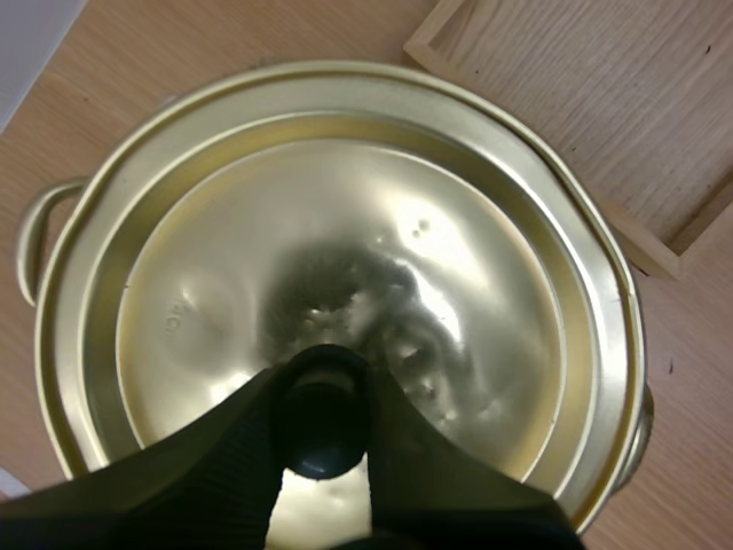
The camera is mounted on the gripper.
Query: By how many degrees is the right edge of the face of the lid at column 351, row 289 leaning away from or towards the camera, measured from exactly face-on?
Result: 6 degrees towards the camera
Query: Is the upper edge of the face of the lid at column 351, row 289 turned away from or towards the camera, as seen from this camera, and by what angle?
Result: 9 degrees towards the camera
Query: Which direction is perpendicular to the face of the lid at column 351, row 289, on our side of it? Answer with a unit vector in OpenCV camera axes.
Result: [-0.07, 0.13, -0.99]
